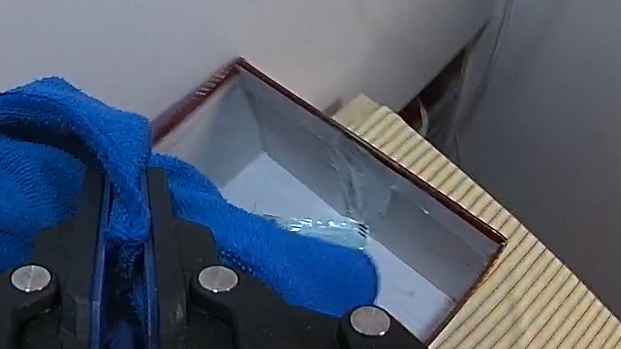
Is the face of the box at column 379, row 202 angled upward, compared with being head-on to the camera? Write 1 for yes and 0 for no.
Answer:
0
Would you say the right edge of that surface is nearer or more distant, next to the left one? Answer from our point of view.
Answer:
Nearer
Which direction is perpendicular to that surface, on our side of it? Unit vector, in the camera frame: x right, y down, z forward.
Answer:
x=-0.68, y=0.66, z=-0.31
